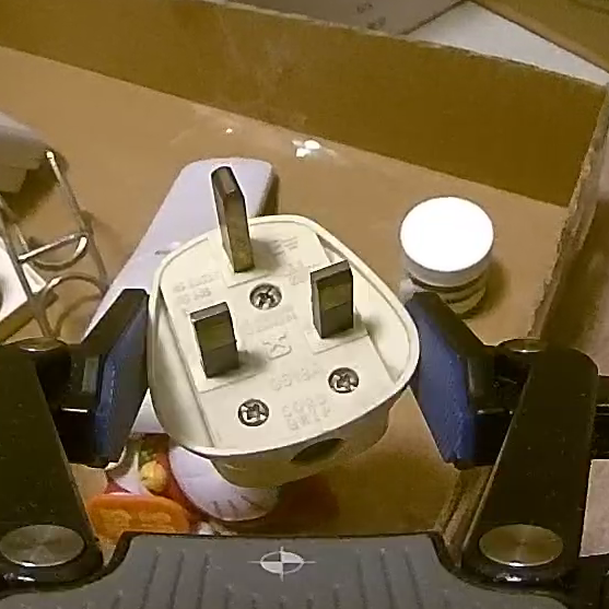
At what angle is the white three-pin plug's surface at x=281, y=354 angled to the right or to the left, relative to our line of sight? left by 6 degrees
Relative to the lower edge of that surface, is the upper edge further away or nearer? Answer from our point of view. further away
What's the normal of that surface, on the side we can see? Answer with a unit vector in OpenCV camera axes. [-0.06, -0.58, -0.81]
